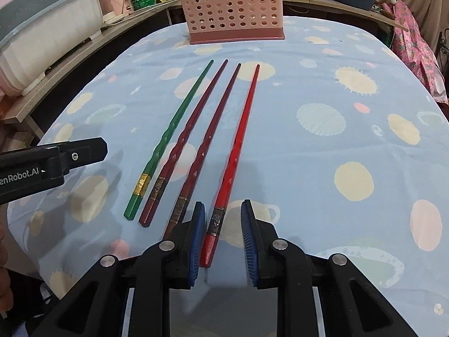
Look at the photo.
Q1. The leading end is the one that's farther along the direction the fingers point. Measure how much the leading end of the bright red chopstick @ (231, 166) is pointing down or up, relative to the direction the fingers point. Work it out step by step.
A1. Ends: upper (258, 64); lower (203, 267)
Axis, lower to upper (right, down, forward): x=0.24, y=-0.82, z=0.52
Fingers: x=-0.01, y=-0.30, z=0.95
Result: Up by 40°.

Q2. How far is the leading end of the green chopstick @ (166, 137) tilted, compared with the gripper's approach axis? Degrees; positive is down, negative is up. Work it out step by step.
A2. Ends: upper (213, 59); lower (127, 219)
Axis, lower to upper (right, down, forward): x=0.23, y=-0.82, z=0.53
Fingers: x=-0.01, y=-0.30, z=0.95
Result: -40

